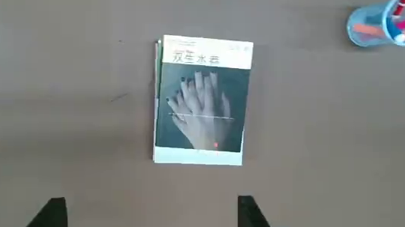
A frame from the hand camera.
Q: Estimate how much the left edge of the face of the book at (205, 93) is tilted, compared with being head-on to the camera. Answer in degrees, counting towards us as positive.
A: 7
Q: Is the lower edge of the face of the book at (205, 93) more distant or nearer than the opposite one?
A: More distant
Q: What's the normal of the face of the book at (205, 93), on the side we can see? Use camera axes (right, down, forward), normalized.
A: (0.11, 0.21, -0.97)
